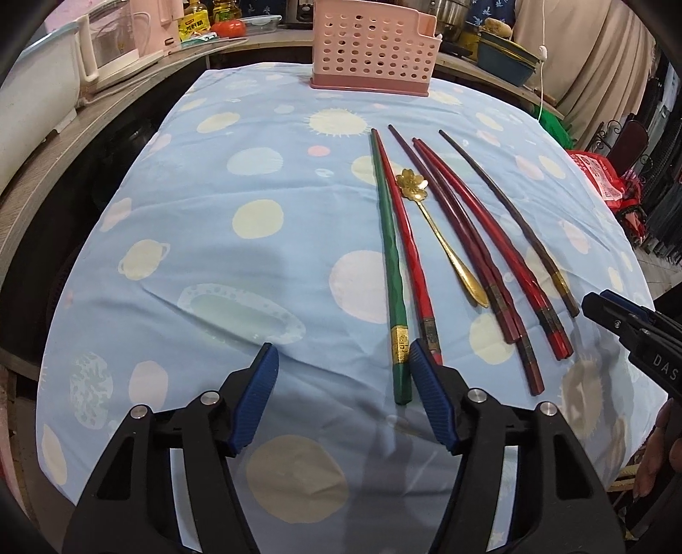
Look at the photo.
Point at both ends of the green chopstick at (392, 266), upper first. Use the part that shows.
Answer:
(372, 129) and (403, 405)
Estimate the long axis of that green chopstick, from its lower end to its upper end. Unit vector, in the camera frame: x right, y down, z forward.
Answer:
[0.01, -0.86, 0.51]
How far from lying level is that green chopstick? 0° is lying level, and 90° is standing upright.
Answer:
0°
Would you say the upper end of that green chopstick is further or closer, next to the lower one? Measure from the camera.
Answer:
Further
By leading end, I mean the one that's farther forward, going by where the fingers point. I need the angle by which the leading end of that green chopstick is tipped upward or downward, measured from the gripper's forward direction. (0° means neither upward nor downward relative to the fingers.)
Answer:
44° up
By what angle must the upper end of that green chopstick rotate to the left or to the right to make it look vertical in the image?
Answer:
Turn it 6° right
